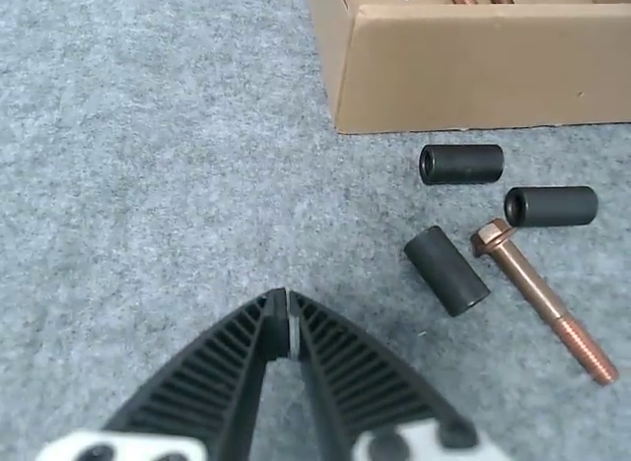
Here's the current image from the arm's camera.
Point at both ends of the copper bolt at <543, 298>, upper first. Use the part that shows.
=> <483, 226> and <611, 382>
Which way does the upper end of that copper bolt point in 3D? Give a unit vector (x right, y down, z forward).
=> [-0.55, -0.79, 0.26]
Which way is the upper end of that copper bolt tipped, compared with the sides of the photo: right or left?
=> Left.
